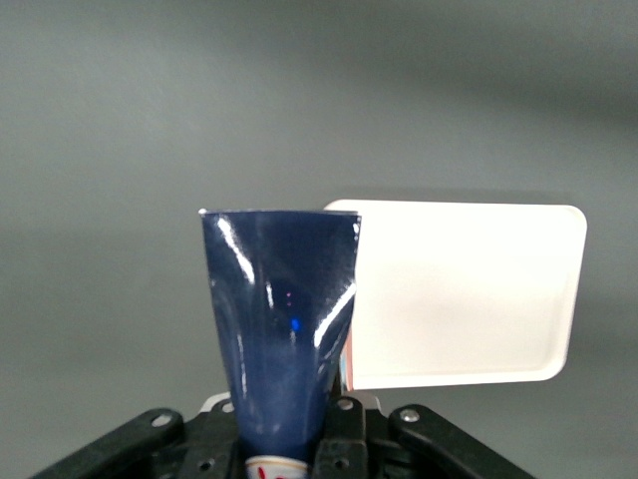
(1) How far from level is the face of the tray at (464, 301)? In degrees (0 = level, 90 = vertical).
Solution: 2 degrees.
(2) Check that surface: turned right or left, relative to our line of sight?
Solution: Right.
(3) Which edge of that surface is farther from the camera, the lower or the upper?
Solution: Lower.
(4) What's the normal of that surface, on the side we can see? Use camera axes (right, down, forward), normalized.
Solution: (0.10, 0.17, -0.98)
